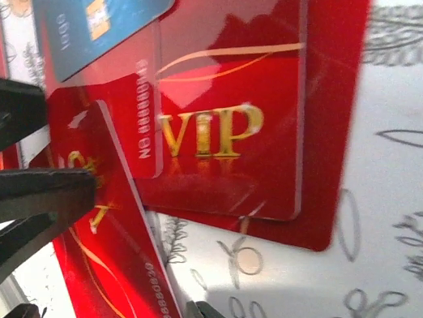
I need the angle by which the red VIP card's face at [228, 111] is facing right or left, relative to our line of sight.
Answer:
left by 27°
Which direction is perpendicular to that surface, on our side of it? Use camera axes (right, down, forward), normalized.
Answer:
[-0.49, 0.05, -0.87]
